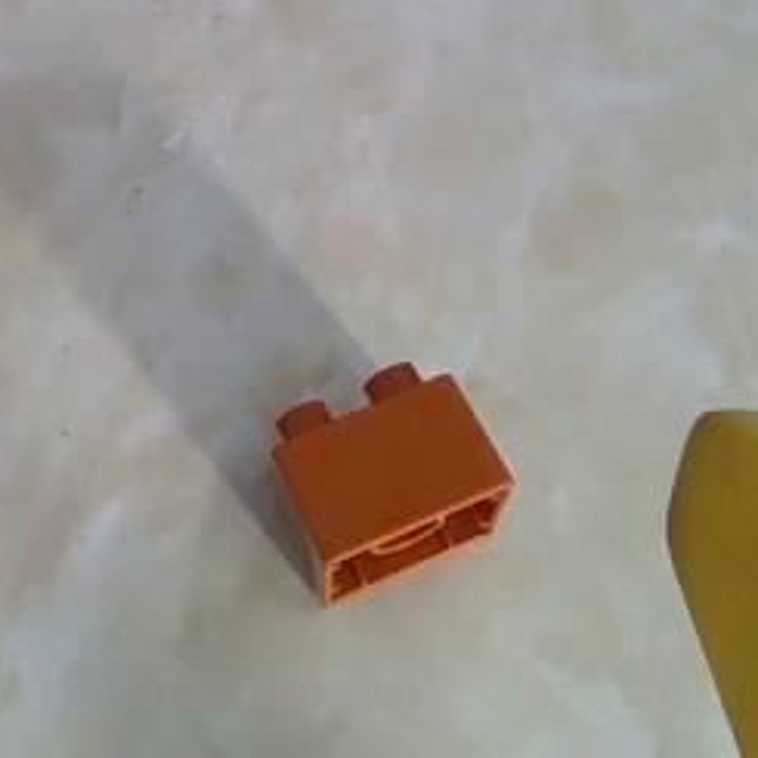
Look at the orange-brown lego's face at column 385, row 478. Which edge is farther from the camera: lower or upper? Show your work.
Normal (right, down, forward): x=0.03, y=-0.36, z=-0.93
Result: upper
